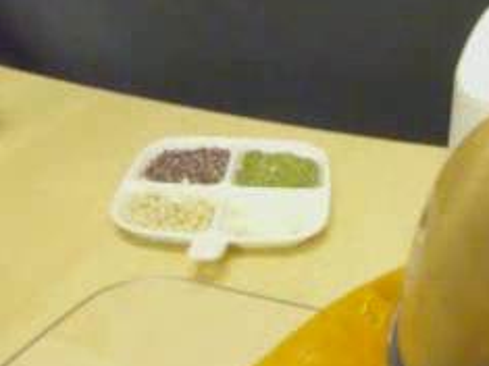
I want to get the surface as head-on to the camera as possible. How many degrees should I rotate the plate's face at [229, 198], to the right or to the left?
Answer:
turn it right by 5°
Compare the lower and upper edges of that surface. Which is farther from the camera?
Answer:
upper
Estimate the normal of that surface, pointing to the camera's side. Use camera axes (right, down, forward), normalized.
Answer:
[-0.04, -0.85, -0.52]
